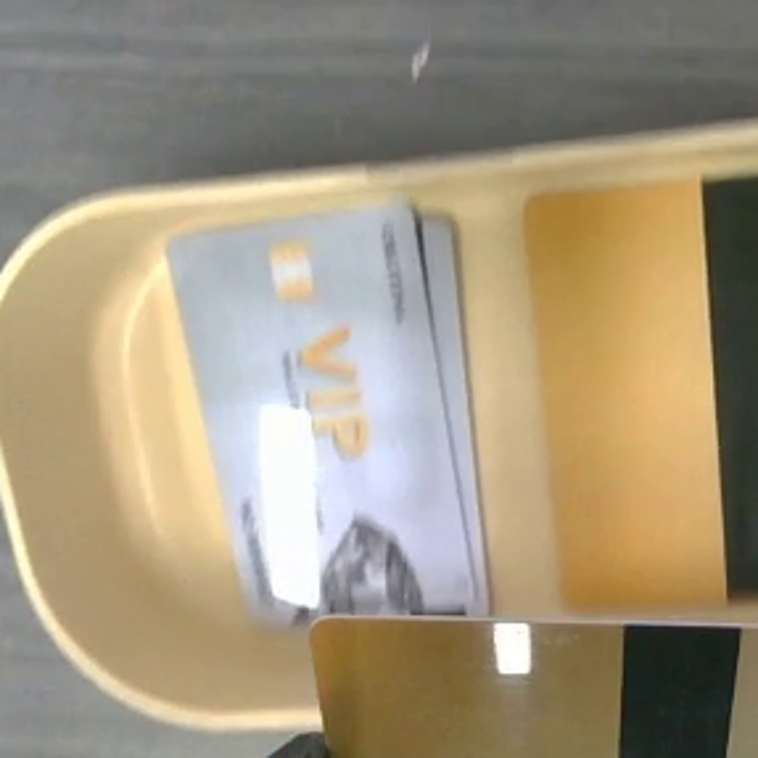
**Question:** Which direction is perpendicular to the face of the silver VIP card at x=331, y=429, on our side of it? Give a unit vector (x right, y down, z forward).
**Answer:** x=-0.28, y=0.14, z=-0.95

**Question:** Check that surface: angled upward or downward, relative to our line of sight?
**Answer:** Downward

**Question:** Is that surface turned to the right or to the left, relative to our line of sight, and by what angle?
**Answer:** To the left by 19°

